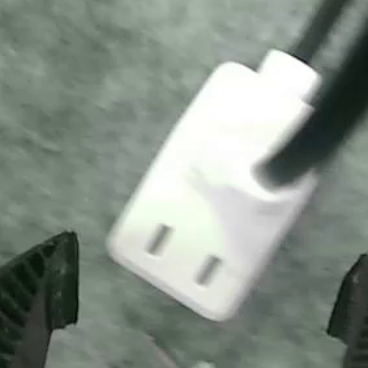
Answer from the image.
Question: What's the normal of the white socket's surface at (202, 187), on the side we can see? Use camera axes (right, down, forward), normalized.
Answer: [-0.03, 0.18, -0.98]

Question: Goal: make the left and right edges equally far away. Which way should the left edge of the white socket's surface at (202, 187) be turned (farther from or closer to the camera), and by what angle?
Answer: 0°

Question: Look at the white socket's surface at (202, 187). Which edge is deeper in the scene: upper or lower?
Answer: lower

